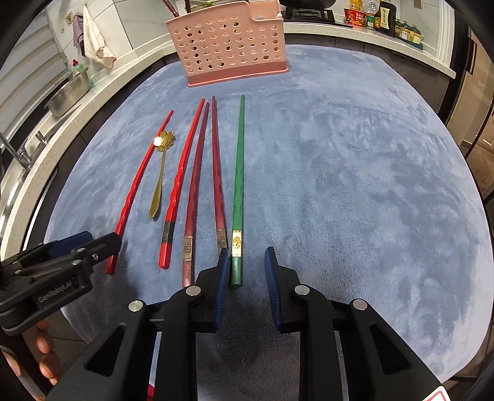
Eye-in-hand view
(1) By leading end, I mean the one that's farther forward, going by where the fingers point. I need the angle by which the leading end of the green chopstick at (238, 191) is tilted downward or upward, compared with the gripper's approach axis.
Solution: up by 45 degrees
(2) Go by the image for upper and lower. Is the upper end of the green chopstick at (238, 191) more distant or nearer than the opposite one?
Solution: more distant
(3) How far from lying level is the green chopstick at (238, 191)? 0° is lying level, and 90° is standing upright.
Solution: 1 degree
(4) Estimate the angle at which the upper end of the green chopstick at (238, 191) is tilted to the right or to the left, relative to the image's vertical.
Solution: right by 2 degrees
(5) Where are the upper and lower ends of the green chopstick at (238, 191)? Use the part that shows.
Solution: (242, 94) and (236, 287)
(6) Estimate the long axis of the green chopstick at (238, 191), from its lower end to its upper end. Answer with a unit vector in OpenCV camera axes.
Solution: x=0.00, y=-0.84, z=0.54
